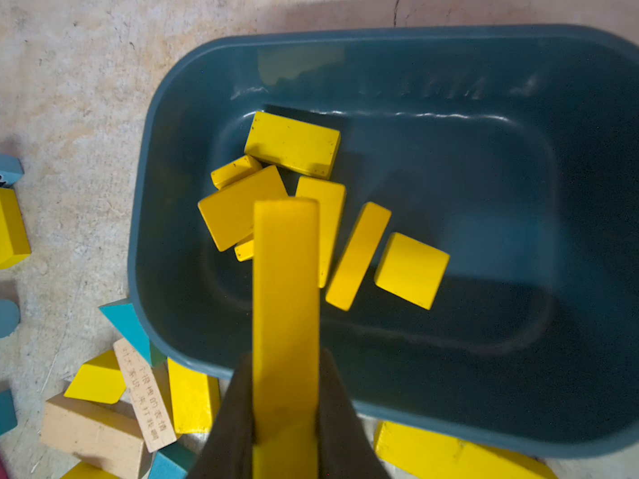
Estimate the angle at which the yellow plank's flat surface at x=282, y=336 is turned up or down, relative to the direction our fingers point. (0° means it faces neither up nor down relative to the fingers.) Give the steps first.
Normal (right, down, forward): x=0.25, y=0.02, z=-0.97
Fingers: x=-0.10, y=-0.54, z=0.84
Result: 32° up
